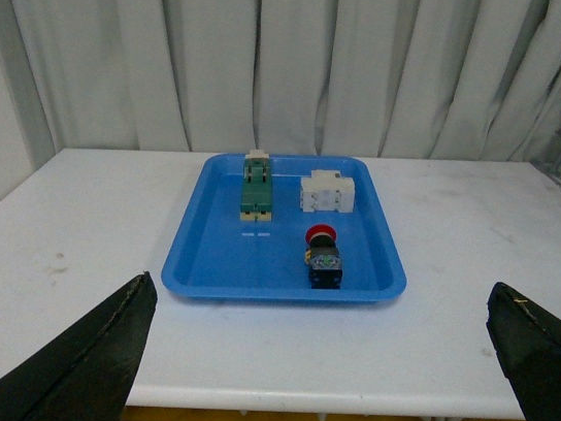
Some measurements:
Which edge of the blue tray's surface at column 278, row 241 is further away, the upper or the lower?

Upper.

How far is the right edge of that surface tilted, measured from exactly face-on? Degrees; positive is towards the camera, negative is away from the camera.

0

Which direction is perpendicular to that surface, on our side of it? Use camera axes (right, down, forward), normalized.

(0.00, -0.82, -0.57)

